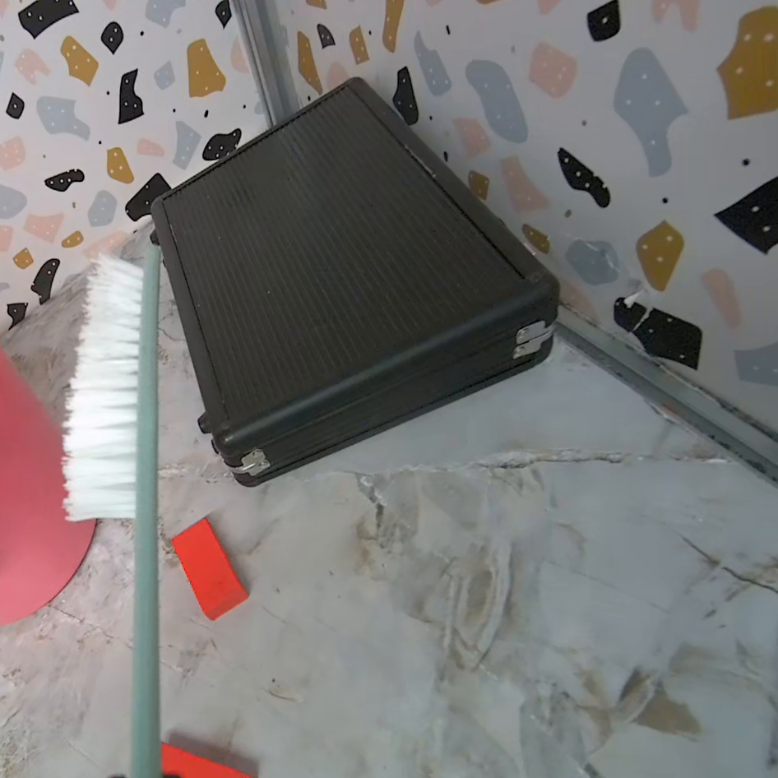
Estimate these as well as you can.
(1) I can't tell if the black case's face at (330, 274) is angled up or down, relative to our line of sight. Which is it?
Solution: Up
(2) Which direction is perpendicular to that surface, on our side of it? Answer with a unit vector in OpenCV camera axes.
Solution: [-0.13, -0.61, -0.78]
